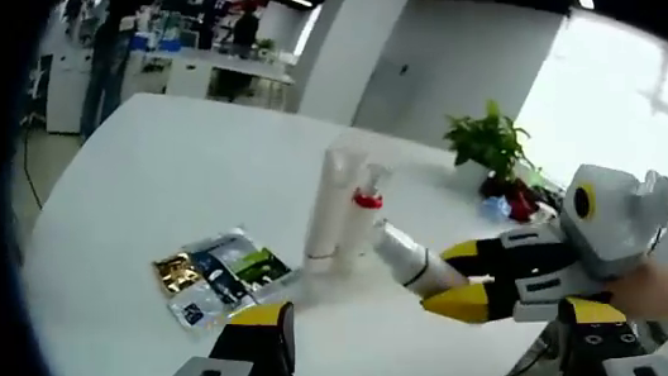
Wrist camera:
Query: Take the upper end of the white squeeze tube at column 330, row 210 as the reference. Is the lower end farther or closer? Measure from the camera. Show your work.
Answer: Ends: lower column 314, row 273; upper column 348, row 148
Axis, upper to lower (right, down, forward): (-0.26, 0.88, 0.39)
Result: farther
